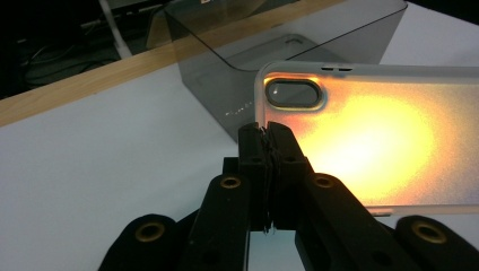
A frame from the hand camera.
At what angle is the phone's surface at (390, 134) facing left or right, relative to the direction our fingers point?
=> right by 1°
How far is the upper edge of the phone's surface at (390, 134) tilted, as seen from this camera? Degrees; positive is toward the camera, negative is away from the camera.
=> -18
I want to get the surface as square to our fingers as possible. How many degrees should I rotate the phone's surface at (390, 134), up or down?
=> turn it down by 33°
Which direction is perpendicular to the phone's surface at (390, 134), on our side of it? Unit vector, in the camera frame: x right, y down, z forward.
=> x=0.01, y=-0.26, z=-0.97
